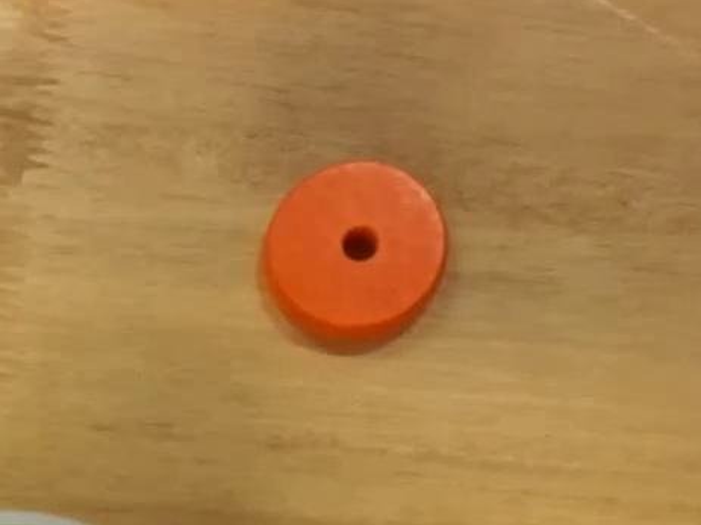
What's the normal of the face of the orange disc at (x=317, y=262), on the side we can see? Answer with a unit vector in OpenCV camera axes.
[0.09, -0.26, -0.96]

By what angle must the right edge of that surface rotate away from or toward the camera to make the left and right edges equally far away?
Turn it toward the camera by 4 degrees.

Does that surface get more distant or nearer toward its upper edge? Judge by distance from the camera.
More distant.

